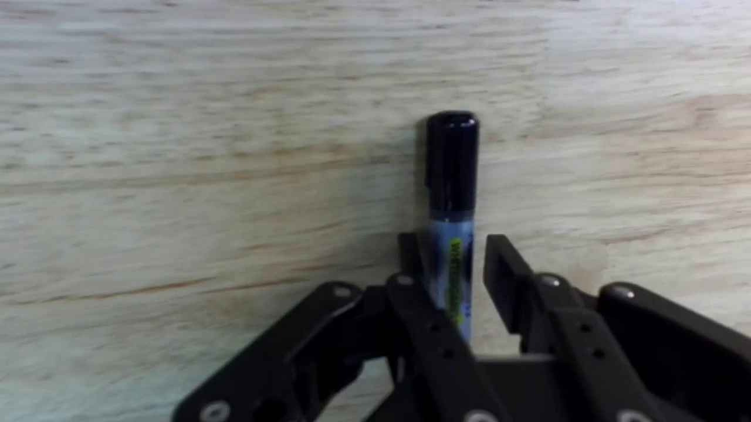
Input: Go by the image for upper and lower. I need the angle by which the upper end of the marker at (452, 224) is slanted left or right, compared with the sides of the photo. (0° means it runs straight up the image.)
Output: right by 1°
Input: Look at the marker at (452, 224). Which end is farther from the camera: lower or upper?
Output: lower
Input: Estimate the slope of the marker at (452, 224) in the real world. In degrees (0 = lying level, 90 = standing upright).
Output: 5°
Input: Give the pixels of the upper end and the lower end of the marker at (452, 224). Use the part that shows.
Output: (453, 110) and (451, 339)
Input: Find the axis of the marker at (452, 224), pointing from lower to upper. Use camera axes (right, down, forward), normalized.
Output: [-0.03, -0.98, -0.21]
